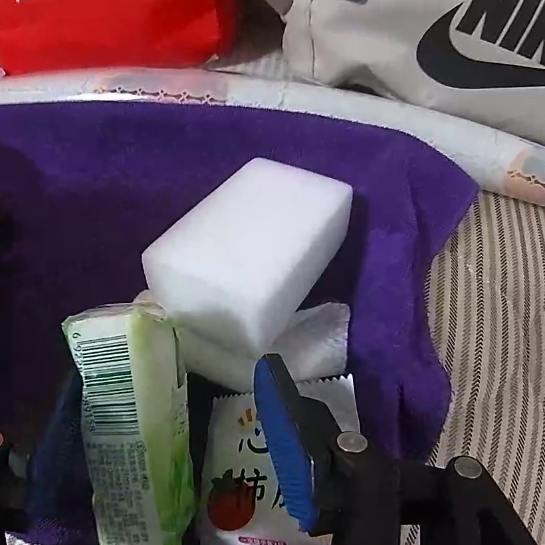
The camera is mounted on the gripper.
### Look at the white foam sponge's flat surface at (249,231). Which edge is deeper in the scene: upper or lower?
the upper edge

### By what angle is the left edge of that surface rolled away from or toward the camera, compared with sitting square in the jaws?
away from the camera by 9 deg

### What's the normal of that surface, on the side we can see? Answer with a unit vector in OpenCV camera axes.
(0.04, -0.68, -0.74)

